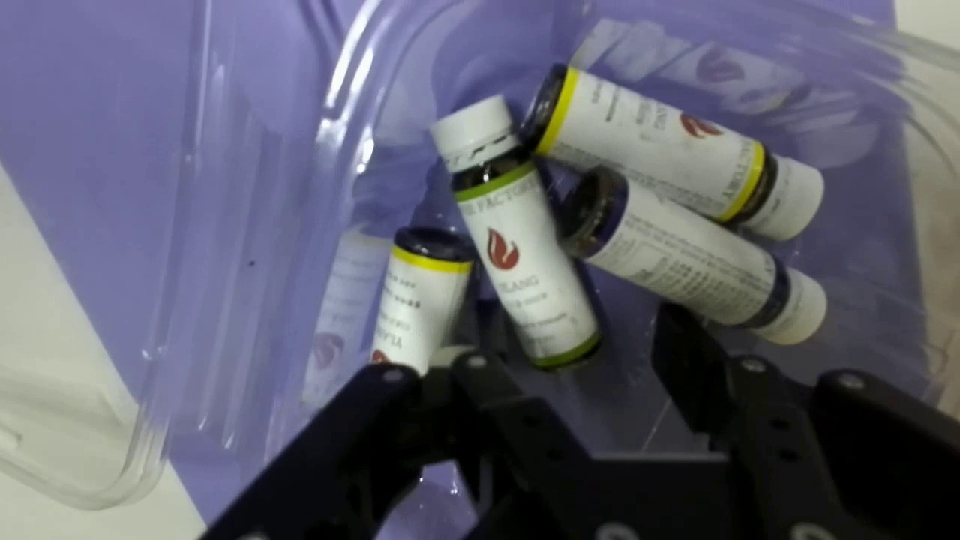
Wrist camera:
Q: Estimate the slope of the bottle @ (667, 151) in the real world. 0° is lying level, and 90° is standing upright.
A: 1°
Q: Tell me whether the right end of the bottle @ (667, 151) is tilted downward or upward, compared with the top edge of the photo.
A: down
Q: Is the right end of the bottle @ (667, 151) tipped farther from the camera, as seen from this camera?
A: yes
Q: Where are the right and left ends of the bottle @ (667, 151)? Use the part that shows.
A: (815, 214) and (534, 94)
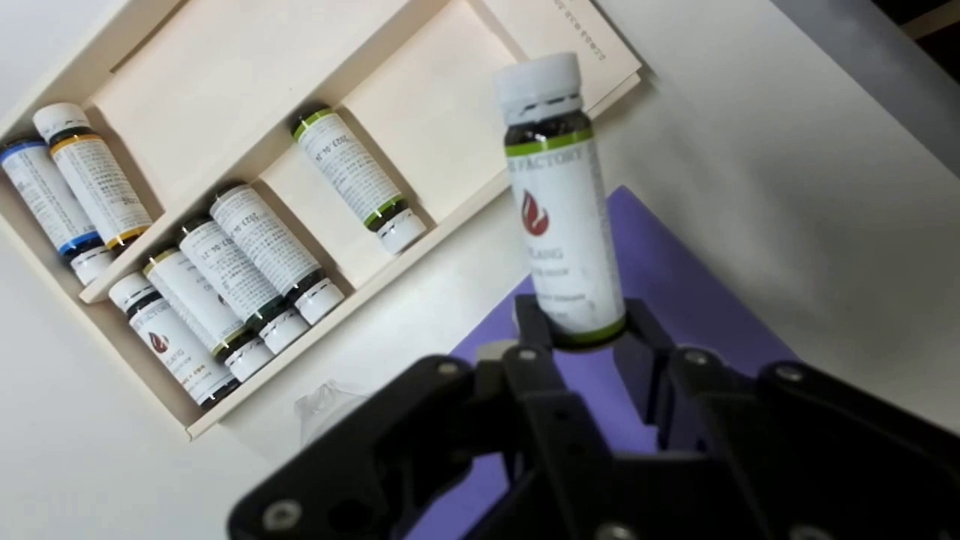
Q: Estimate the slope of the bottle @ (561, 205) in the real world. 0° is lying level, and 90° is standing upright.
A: 7°
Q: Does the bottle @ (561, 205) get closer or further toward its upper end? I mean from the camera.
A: closer
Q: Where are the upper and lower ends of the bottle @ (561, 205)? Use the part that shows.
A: (534, 59) and (588, 345)
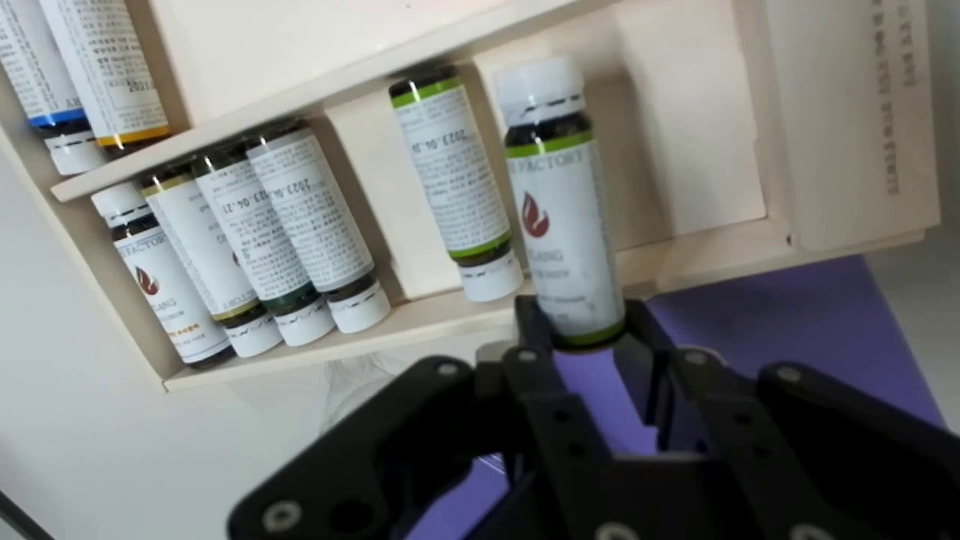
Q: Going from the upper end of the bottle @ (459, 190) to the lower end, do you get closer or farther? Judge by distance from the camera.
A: farther
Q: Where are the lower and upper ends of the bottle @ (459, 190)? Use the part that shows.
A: (494, 300) and (422, 72)
